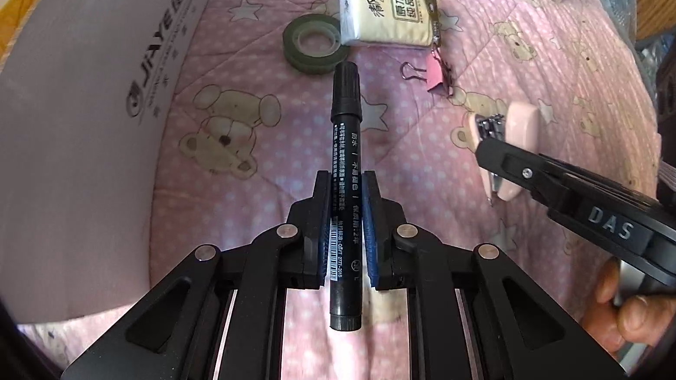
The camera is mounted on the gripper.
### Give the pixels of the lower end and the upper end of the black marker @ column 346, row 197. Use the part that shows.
column 345, row 330 and column 346, row 61

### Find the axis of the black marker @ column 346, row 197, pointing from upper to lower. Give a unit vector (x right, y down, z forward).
x=-0.01, y=0.98, z=-0.20

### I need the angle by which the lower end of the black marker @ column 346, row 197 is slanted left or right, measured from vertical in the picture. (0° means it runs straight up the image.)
0 degrees

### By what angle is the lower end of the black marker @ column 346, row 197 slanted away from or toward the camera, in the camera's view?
13 degrees toward the camera

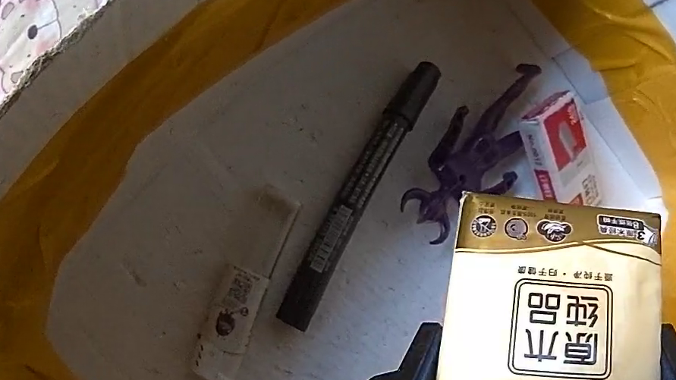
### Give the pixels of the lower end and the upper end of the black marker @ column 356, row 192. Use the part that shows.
column 290, row 326 and column 432, row 64

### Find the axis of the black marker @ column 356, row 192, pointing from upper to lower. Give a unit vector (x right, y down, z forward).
x=-0.48, y=0.83, z=-0.28

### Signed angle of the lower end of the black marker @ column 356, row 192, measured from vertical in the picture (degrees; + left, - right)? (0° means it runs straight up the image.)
28

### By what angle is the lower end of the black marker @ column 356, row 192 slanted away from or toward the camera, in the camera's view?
19 degrees toward the camera

